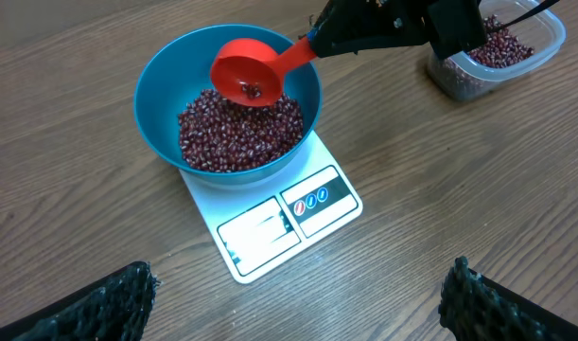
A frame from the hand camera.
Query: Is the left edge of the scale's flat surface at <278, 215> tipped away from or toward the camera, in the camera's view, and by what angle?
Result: 2 deg toward
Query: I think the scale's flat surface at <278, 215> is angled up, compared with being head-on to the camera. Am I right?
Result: Yes
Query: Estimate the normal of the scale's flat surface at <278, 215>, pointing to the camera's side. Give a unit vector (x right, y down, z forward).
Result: (0.06, -0.33, -0.94)
